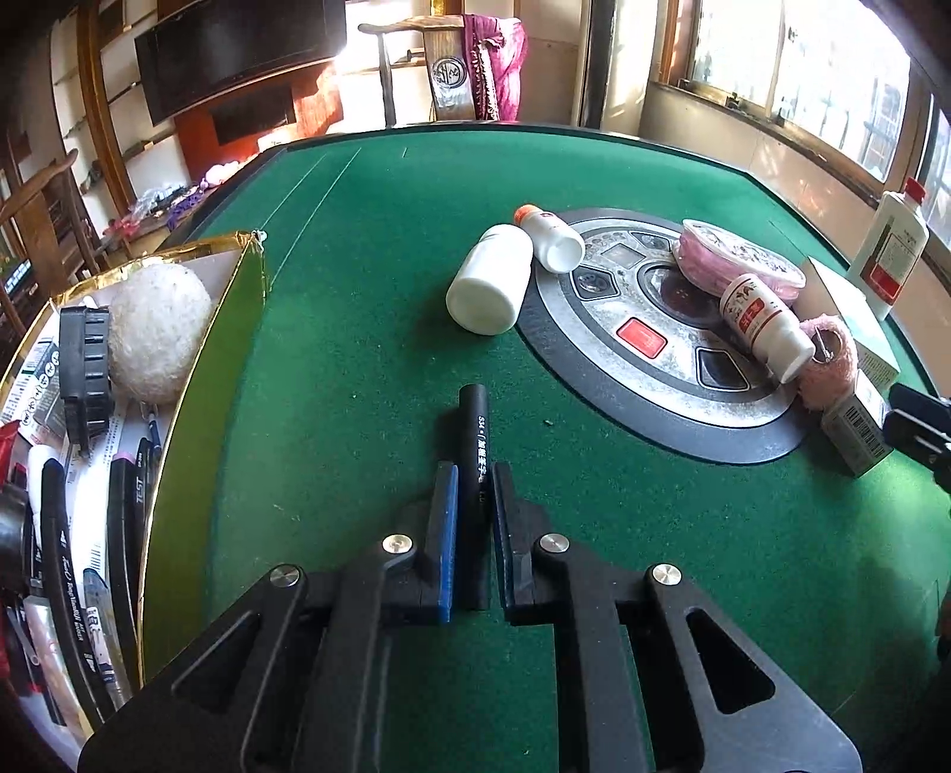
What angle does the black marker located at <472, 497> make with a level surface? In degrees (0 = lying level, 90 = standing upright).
1 degree

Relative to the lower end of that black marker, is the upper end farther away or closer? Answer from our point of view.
farther away

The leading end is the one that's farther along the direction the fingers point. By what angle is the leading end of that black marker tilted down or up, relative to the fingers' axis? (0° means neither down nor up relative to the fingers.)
up by 37 degrees

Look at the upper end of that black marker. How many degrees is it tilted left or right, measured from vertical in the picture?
right by 1 degree

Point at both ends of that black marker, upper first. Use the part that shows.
<473, 383> and <471, 609>

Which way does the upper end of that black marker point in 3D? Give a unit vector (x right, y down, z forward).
x=0.00, y=-0.79, z=0.61

